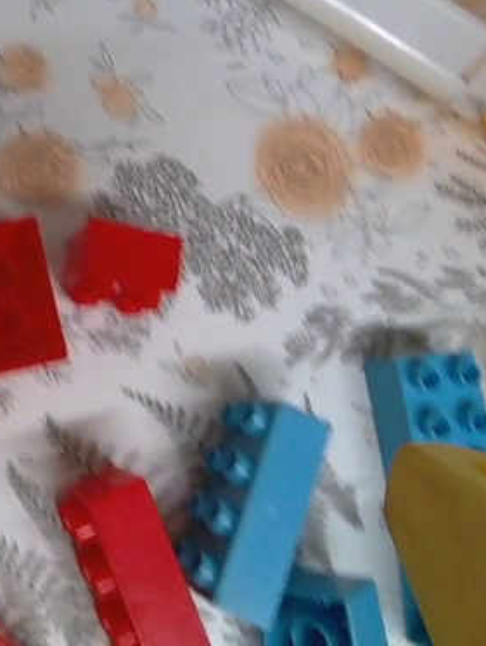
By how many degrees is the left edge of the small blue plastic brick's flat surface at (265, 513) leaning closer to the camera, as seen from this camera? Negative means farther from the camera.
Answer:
28
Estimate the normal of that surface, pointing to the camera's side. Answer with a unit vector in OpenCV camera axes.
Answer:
(0.44, -0.10, -0.89)
